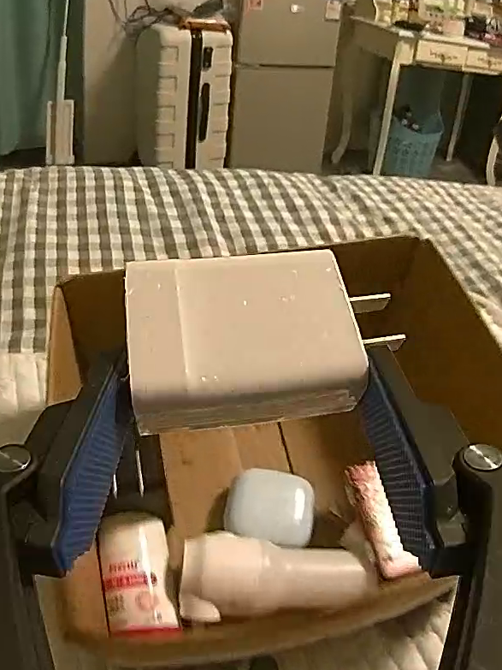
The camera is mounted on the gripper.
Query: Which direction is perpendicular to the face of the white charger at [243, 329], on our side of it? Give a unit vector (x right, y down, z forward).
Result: (0.09, -0.52, -0.85)
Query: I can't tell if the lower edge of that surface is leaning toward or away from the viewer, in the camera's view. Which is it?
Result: toward
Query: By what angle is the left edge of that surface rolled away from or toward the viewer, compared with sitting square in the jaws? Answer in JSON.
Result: {"direction": "toward", "degrees": 4}
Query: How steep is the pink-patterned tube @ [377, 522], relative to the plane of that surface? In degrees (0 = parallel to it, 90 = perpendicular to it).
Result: 6 degrees
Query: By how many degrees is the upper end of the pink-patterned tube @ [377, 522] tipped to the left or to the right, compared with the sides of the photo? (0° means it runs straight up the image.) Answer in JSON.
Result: {"direction": "left", "degrees": 21}
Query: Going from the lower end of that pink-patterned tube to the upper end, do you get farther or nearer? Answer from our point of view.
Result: farther
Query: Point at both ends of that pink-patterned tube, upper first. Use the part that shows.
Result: [355, 464] and [399, 579]
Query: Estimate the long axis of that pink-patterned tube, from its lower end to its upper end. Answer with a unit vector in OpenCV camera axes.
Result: (-0.24, -0.78, 0.58)
